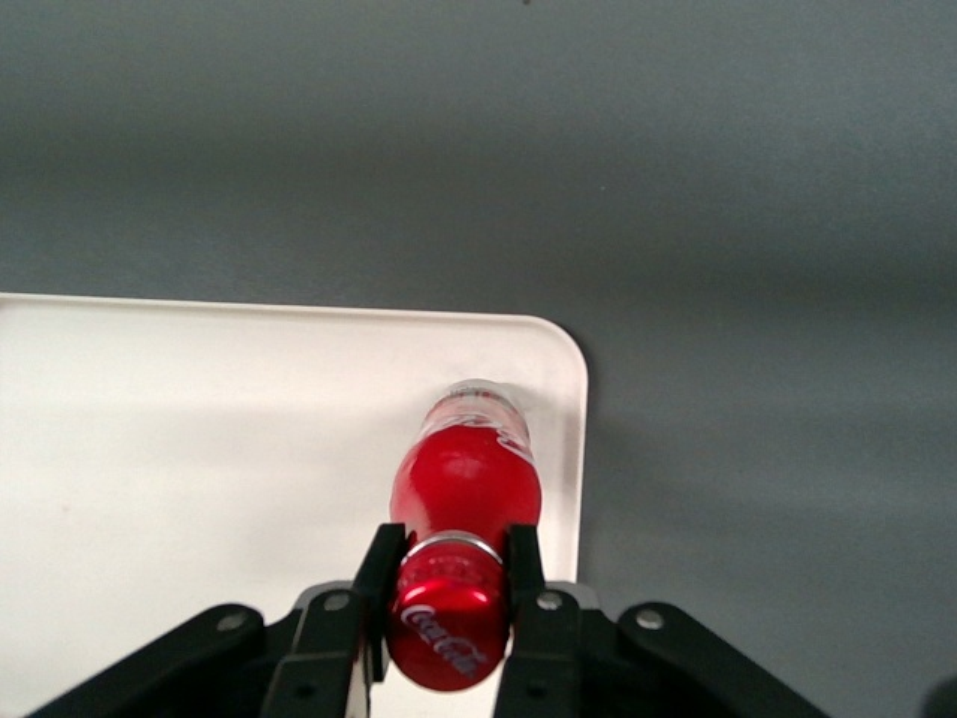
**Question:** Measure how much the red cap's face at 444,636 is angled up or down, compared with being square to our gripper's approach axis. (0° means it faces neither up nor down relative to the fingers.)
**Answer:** down by 5°

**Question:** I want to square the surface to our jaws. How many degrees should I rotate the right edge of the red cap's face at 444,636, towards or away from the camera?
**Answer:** turn it away from the camera by 1°

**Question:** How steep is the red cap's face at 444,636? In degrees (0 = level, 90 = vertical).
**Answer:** 12°

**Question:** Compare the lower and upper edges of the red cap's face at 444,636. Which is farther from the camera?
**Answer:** lower

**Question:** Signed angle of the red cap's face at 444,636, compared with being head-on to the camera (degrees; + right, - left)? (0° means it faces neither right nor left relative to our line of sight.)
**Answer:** -5

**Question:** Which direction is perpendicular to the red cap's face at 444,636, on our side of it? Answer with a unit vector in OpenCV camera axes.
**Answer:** (-0.03, 0.21, -0.98)

